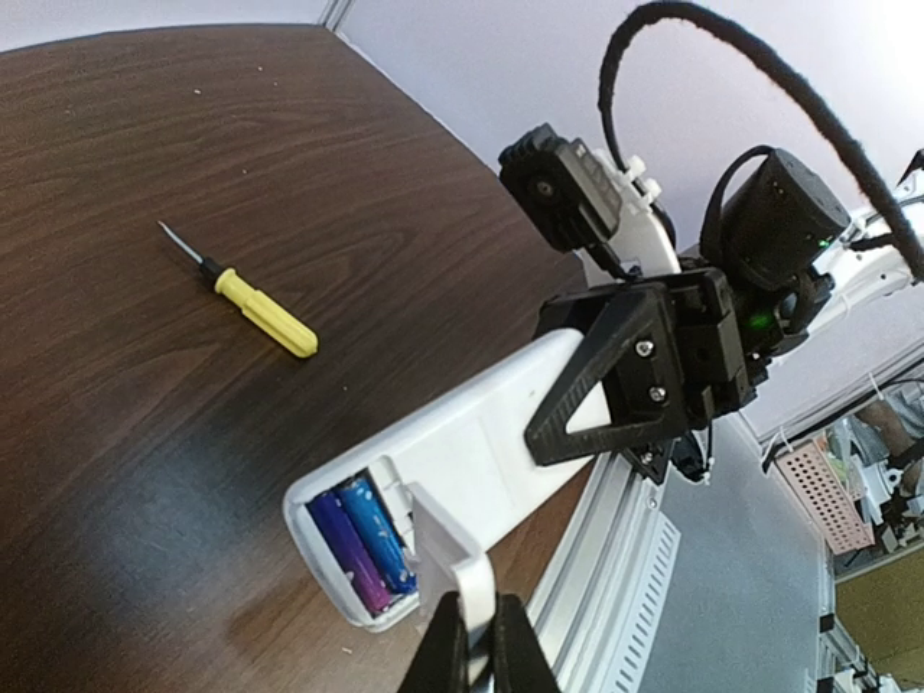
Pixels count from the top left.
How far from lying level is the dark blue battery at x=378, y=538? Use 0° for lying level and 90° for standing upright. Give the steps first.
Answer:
Ends: upper x=350, y=481; lower x=408, y=594
Axis, lower to upper (right, down, forward): x=-0.35, y=-0.93, z=-0.12
Up: x=0.53, y=-0.54, z=-0.65
Result: 23 degrees
